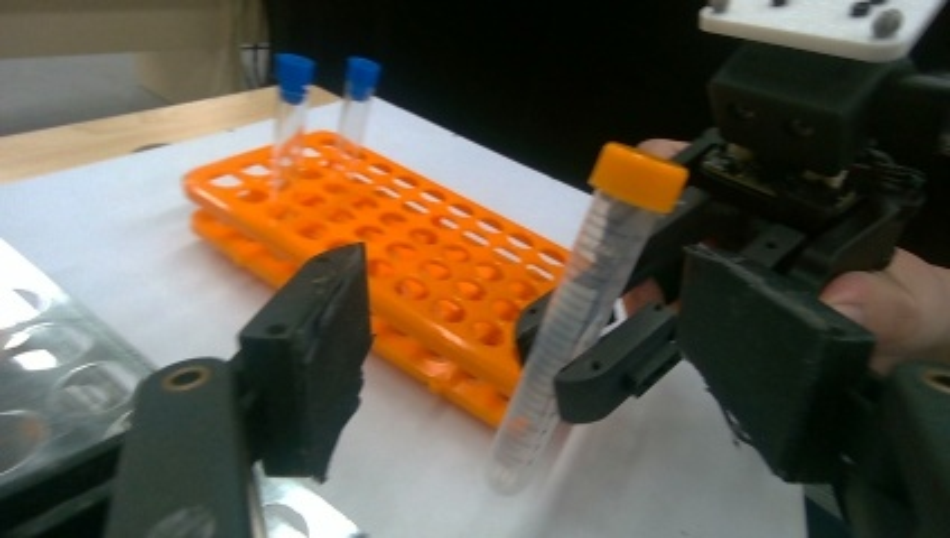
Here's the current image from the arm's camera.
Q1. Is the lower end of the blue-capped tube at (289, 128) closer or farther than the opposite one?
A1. Farther.

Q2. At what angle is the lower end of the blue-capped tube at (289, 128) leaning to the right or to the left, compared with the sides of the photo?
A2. Left by 7°.

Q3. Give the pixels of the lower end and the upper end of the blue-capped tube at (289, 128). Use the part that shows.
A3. (281, 197) and (297, 55)

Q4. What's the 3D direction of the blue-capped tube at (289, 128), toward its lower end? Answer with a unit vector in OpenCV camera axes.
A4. (-0.31, 0.78, 0.54)

